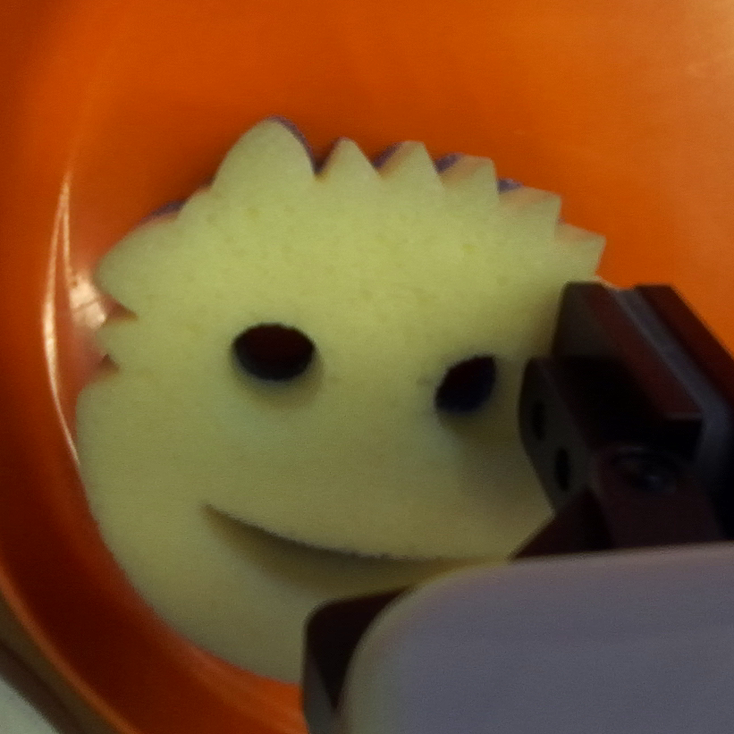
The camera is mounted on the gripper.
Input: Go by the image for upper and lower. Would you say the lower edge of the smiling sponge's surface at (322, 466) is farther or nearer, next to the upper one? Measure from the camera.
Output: farther
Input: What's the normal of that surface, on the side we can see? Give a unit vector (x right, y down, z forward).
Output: (0.02, 0.27, -0.96)
